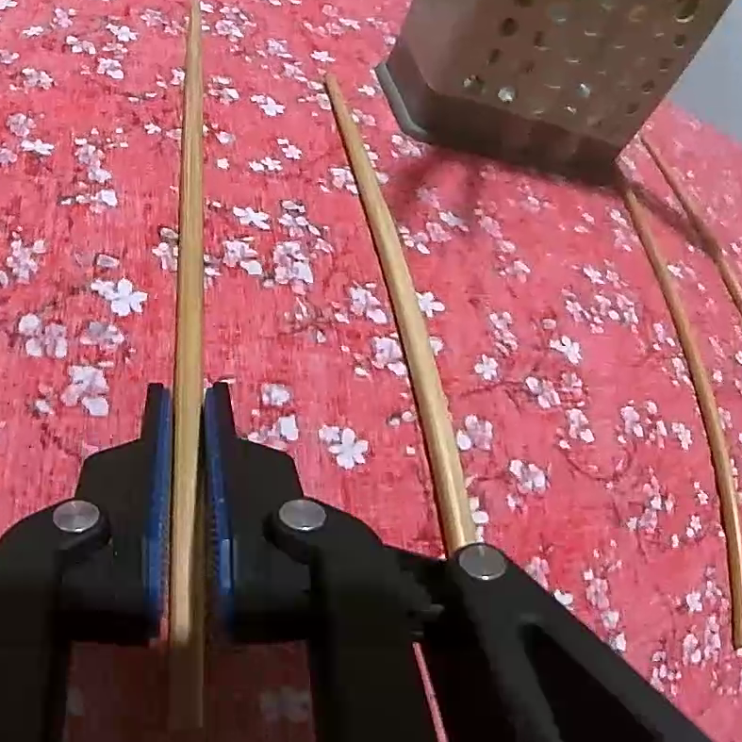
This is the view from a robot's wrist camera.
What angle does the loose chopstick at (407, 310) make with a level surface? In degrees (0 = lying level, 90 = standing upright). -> 0°
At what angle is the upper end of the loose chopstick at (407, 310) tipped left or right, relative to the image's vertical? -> left by 16°
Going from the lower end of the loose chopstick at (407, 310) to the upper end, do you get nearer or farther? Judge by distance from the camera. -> farther
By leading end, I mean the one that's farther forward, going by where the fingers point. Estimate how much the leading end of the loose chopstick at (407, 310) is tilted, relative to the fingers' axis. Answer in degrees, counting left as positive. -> 2
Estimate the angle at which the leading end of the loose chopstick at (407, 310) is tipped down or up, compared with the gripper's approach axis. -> up by 36°
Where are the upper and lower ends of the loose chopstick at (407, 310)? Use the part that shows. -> (327, 74) and (462, 552)
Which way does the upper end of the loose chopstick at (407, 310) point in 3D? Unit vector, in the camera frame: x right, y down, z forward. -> [-0.20, -0.88, 0.42]
